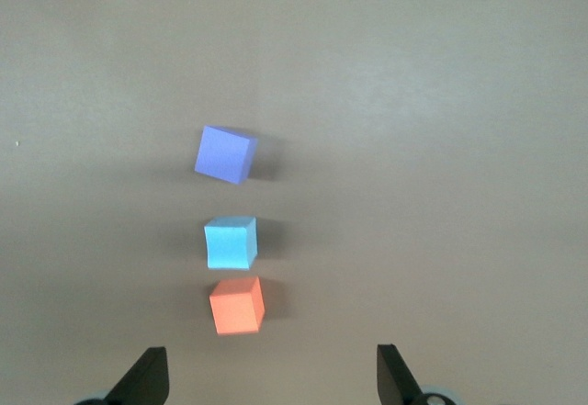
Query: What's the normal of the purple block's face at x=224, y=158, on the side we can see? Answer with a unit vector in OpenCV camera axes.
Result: x=-0.12, y=0.15, z=-0.98
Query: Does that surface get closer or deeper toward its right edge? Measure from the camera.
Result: Closer.
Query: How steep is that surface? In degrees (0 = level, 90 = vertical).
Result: 4°.
